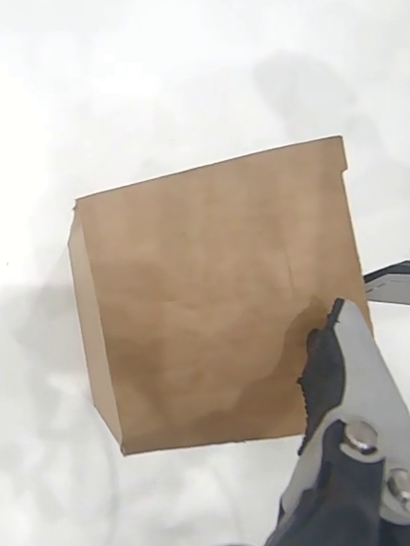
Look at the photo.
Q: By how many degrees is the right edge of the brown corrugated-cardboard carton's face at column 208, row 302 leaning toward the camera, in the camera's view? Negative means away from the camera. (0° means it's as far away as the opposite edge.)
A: -5
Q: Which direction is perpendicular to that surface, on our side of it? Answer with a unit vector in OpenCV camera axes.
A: [0.08, -0.05, -1.00]
